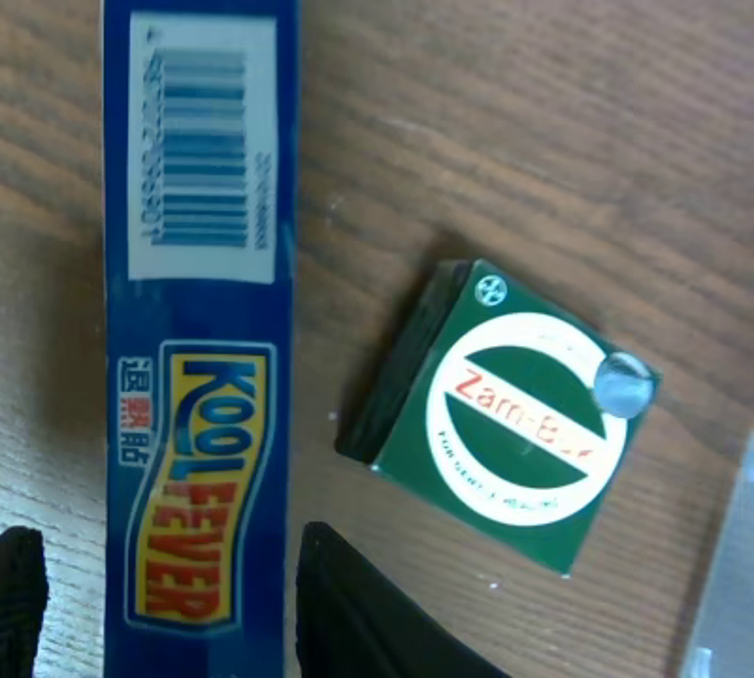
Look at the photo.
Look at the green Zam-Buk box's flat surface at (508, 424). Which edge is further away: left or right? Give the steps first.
Normal (right, down, forward): (0.41, -0.04, -0.91)
Result: right
